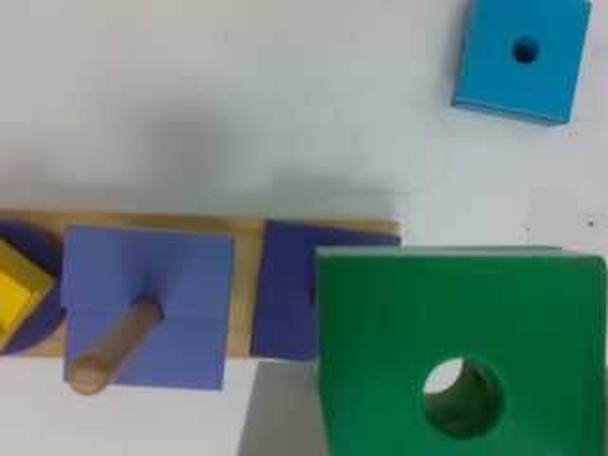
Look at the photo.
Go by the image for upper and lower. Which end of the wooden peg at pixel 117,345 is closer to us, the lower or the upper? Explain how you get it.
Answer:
Ends: lower 75,391; upper 155,302
Axis, upper to lower (right, down, forward): (0.05, 0.09, -0.99)
Result: the lower end
